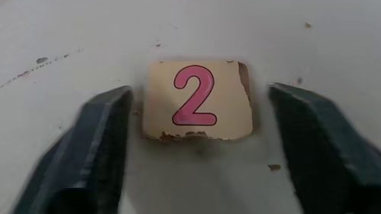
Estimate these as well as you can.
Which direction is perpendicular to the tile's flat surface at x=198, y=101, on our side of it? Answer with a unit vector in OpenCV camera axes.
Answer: (0.02, -0.34, -0.94)
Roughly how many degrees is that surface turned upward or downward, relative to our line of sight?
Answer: 21° upward.
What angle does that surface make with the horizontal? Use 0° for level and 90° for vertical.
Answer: 3°.
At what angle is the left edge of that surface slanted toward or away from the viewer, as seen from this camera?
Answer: 3° toward the viewer.
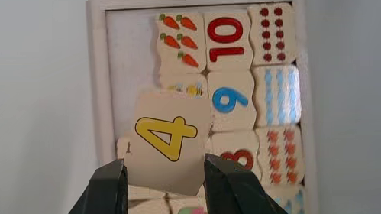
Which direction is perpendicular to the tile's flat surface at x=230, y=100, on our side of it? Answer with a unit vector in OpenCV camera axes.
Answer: (0.24, -0.08, -0.97)
